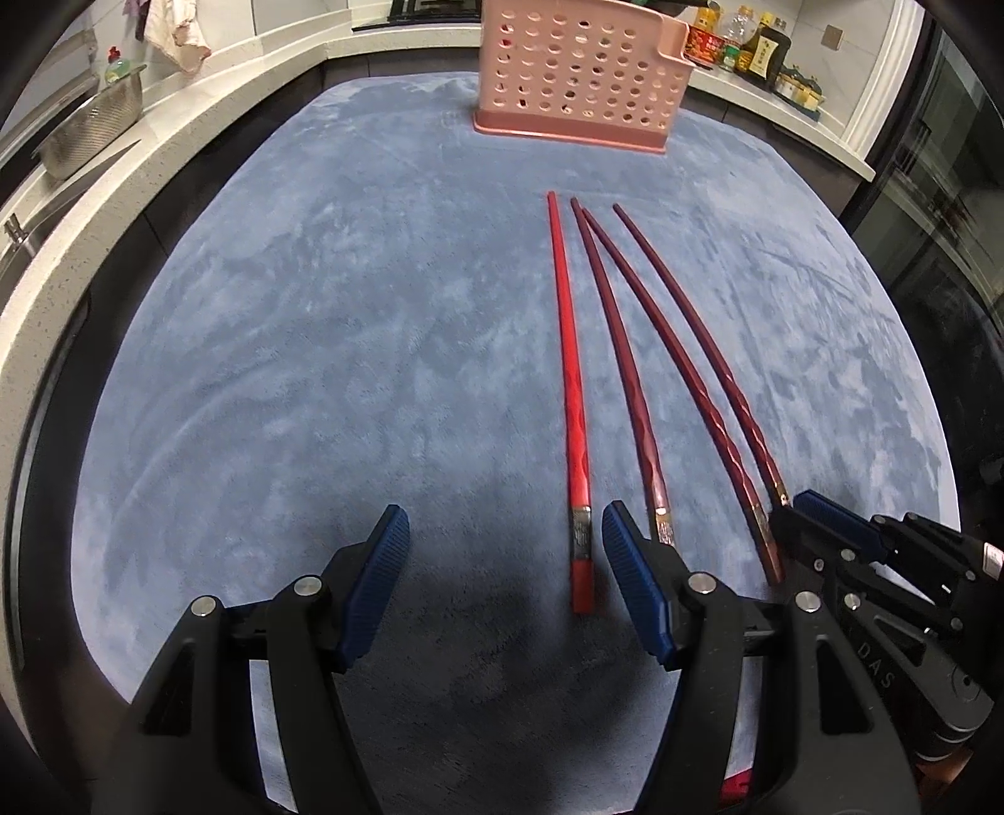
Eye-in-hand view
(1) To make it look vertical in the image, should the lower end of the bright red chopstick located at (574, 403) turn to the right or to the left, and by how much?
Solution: Turn it 4 degrees left.
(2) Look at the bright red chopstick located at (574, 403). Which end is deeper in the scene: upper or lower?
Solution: Upper.
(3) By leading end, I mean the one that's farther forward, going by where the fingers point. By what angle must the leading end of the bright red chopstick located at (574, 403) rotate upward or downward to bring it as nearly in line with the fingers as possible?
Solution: Turn it 48 degrees down.
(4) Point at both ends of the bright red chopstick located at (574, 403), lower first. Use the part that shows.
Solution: (581, 614) and (551, 192)
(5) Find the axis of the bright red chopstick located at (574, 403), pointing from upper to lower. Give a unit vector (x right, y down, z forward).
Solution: (-0.02, 0.90, -0.44)
